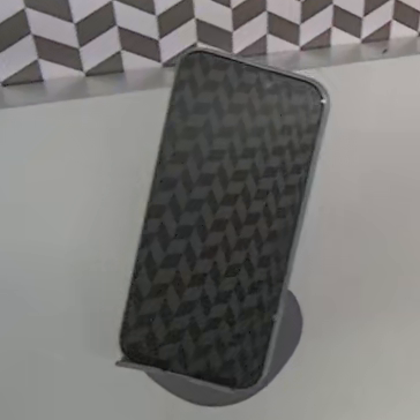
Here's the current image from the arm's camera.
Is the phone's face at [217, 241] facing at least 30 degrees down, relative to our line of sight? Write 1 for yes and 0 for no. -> 0
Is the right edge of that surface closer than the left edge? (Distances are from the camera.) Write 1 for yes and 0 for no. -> 1
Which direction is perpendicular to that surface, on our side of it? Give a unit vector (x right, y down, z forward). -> (-0.24, 0.22, -0.95)
